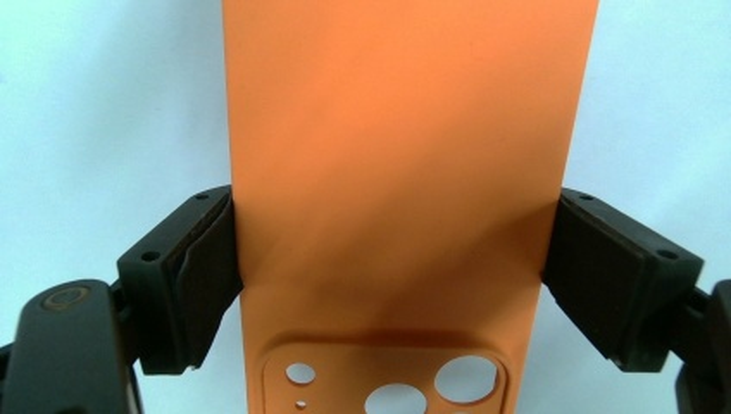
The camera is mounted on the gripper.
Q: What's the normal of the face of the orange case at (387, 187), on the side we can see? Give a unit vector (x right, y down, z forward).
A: (0.00, 0.30, -0.95)
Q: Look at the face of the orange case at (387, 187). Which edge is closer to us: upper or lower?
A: upper
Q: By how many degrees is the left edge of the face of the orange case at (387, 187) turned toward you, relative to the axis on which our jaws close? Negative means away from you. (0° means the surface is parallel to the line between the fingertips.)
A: 0
